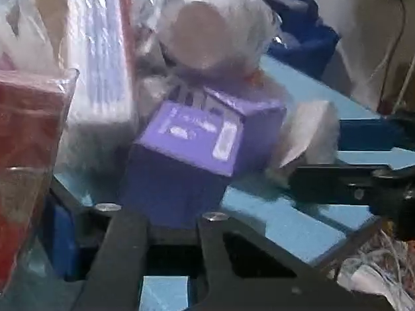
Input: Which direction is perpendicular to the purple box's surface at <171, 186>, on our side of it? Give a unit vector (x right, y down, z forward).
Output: [-0.10, 0.33, -0.94]
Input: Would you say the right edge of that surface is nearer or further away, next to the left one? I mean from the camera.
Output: nearer
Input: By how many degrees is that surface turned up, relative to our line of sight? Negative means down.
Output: -23
